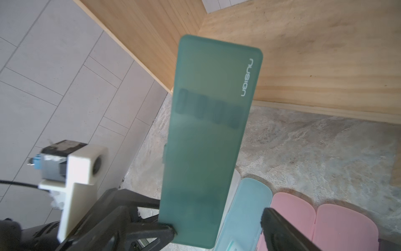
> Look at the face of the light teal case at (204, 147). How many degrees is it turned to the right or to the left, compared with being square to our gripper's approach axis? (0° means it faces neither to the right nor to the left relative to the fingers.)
to the left by 4°
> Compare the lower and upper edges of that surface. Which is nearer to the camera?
the upper edge
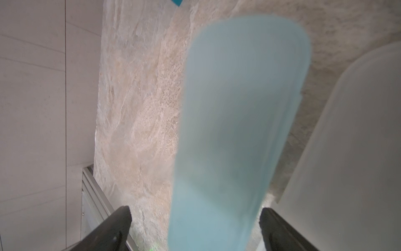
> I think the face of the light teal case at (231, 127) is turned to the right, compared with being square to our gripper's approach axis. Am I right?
no
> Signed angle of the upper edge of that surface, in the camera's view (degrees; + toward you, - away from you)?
3
